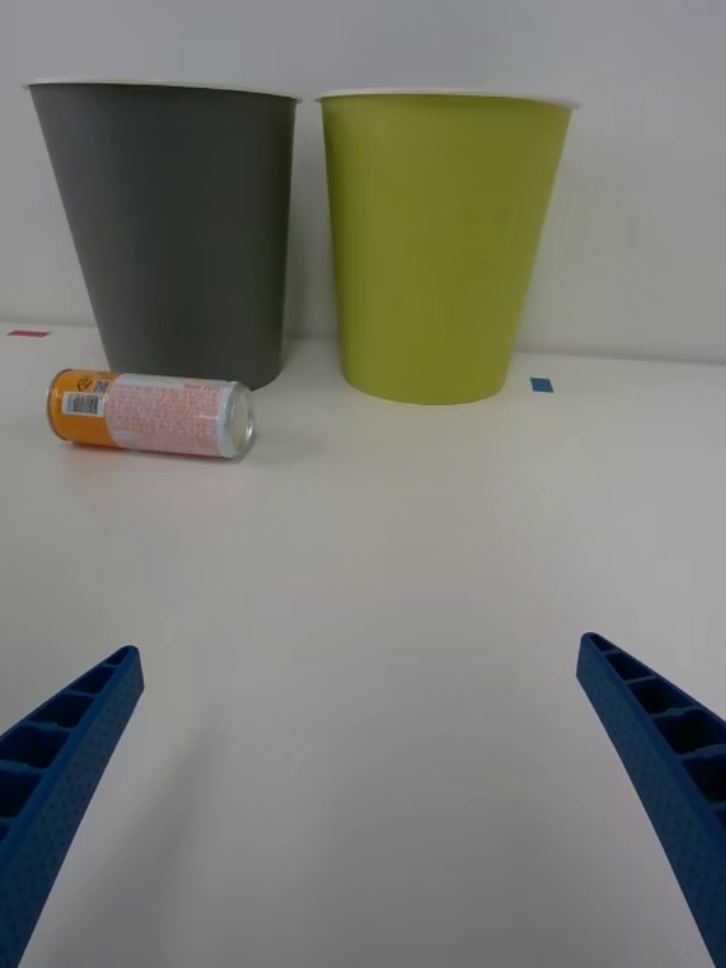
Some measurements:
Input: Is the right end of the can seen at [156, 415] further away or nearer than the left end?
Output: Nearer
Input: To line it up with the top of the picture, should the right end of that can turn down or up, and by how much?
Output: Turn it 6 degrees up
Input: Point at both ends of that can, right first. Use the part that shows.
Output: [253, 425] and [48, 404]
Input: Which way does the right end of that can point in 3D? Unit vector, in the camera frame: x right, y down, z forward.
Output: x=0.99, y=0.11, z=-0.11
